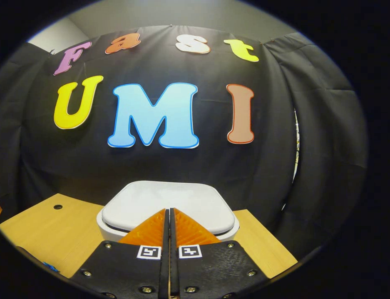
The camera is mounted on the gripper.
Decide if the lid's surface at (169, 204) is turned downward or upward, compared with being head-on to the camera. Up.
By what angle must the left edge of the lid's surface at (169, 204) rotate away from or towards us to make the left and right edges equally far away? Turn it 6° away from us.
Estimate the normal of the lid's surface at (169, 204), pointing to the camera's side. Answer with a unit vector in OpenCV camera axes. [0.07, -1.00, -0.05]
